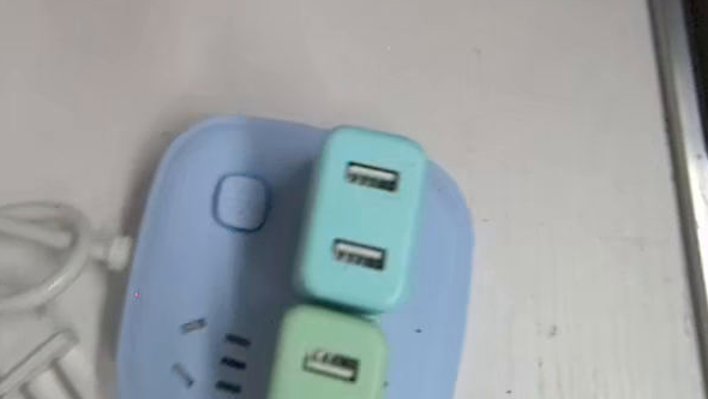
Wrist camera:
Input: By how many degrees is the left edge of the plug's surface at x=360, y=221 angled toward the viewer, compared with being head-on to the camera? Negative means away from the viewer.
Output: 5
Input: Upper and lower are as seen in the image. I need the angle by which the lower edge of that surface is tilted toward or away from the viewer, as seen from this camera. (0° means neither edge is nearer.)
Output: 7° toward
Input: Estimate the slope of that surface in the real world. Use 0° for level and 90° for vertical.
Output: 2°
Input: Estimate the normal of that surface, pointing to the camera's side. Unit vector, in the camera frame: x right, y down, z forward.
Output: x=0.08, y=-0.14, z=-0.99
